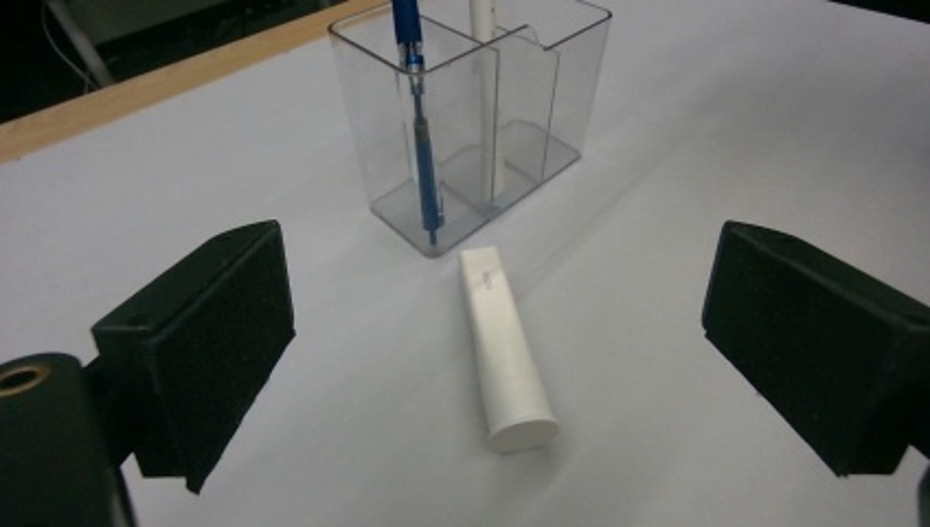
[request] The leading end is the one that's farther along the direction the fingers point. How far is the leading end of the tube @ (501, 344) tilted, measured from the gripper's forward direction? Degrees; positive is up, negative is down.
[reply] 29
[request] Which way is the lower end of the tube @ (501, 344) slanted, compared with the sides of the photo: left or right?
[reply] Right
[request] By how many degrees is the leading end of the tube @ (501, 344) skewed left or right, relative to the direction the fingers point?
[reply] 10 degrees left
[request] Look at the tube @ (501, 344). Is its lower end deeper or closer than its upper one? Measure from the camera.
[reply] Closer
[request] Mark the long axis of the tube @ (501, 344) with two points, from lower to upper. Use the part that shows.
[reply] (527, 449) and (477, 247)
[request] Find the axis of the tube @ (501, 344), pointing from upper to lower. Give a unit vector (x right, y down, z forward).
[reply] (0.16, 0.71, -0.68)
